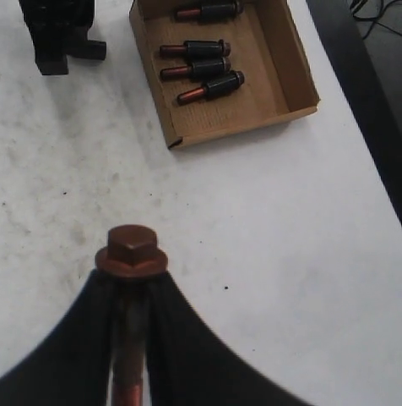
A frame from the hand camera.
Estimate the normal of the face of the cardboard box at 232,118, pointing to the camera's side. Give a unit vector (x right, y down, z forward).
x=0.37, y=-0.12, z=-0.92

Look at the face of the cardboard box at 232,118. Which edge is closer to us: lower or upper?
The lower edge.

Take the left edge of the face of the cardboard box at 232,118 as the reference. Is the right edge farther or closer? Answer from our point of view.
Farther.

